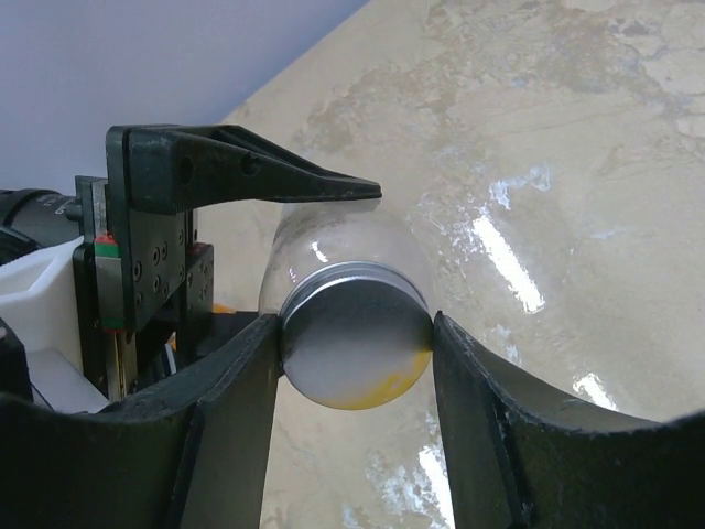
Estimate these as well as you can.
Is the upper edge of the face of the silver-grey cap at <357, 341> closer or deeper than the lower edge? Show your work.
Normal (right, down, forward): [0.03, 0.40, -0.91]
Result: closer
